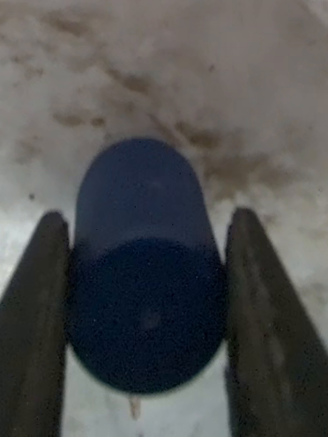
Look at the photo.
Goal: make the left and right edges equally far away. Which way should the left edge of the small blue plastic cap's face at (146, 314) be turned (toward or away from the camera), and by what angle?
Turn it 4° away from the camera
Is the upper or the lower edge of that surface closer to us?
Upper
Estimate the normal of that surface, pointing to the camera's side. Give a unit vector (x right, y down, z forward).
x=0.08, y=0.50, z=-0.86
